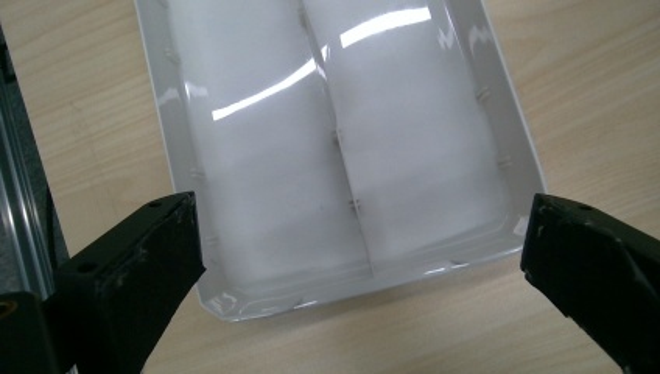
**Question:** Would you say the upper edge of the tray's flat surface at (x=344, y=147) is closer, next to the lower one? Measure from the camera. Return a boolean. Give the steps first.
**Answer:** Normal (right, down, forward): x=-0.09, y=-0.08, z=-0.99
Result: False

